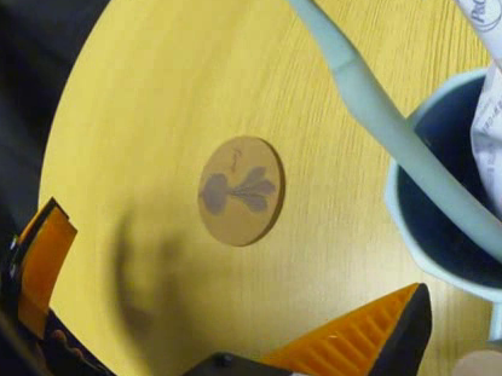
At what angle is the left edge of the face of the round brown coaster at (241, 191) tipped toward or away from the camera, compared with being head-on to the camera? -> 43° away
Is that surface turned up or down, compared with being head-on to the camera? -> up
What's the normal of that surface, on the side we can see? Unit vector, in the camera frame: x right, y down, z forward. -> (-0.65, -0.18, -0.74)
